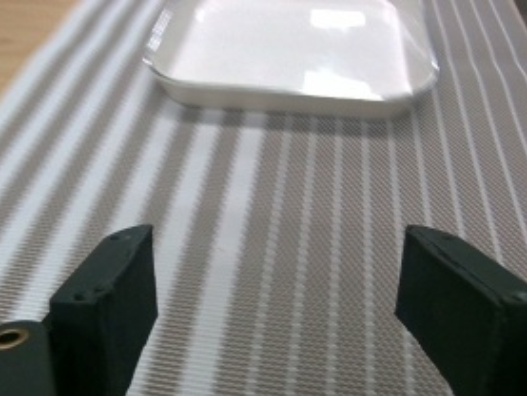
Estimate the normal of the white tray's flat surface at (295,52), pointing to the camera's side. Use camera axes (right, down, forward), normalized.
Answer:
(0.02, -0.65, -0.76)
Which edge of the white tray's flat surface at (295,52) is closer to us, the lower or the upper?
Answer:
Lower
